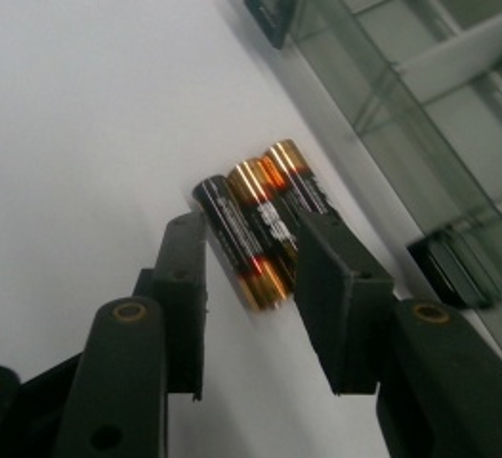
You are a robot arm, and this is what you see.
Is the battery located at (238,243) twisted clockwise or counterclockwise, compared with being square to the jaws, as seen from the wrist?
Counterclockwise.
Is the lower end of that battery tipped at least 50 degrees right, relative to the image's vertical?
No.
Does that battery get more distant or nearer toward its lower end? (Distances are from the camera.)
Nearer.
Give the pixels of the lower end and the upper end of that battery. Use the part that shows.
(273,308) and (205,180)
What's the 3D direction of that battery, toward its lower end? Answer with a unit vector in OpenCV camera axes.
[0.47, 0.87, -0.18]
